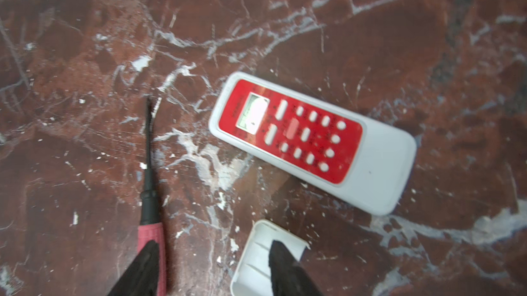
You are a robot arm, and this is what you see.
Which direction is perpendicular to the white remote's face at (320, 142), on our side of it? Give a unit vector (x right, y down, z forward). (-0.05, -0.10, -0.99)
